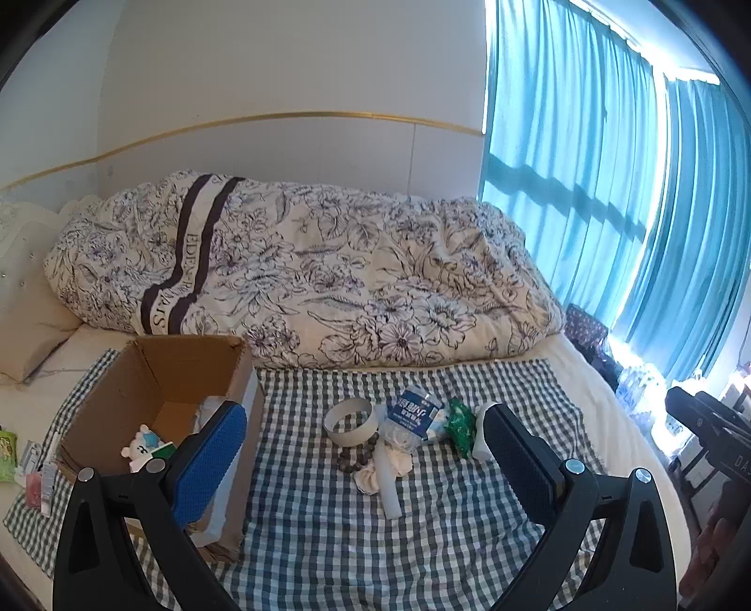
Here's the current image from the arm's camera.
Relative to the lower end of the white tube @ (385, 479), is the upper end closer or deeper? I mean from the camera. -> deeper
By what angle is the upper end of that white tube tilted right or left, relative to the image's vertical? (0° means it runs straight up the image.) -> left by 12 degrees
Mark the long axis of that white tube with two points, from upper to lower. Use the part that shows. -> (377, 438) and (393, 518)
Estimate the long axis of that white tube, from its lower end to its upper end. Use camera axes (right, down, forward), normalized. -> (-0.18, -0.60, 0.78)
